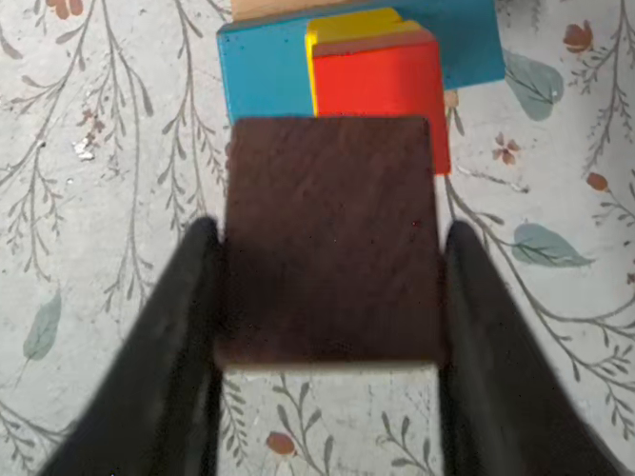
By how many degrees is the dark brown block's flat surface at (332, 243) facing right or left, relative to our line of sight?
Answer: 1° left
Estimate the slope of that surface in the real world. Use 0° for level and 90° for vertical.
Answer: 25°
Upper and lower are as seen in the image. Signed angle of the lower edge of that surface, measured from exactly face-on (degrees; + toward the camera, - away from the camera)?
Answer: -1
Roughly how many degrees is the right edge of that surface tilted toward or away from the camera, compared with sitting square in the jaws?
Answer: 1° toward the camera
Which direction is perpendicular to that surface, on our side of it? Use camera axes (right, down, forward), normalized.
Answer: [-0.04, 0.02, -1.00]
